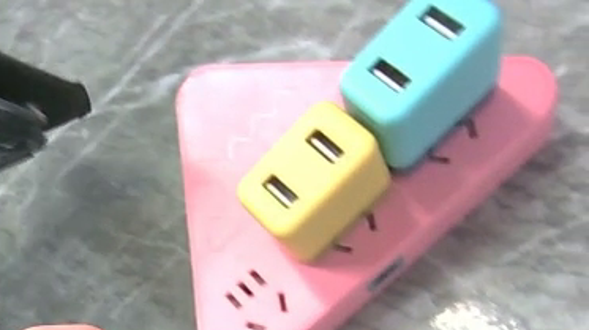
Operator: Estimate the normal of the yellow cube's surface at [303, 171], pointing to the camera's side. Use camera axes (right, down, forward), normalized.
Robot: (-0.24, -0.32, -0.92)
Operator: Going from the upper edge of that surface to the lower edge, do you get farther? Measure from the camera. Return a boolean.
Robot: False
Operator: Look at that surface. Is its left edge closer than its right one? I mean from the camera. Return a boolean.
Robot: False
